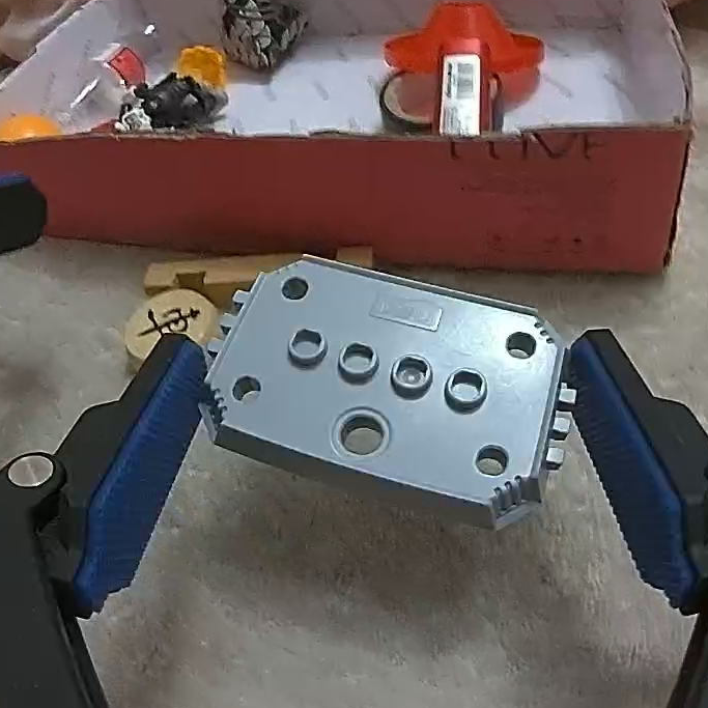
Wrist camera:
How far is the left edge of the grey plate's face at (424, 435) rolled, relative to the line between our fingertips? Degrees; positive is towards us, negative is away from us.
-3

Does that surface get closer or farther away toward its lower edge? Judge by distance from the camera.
closer

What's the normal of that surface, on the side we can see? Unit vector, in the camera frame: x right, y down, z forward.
[-0.08, -0.47, -0.88]

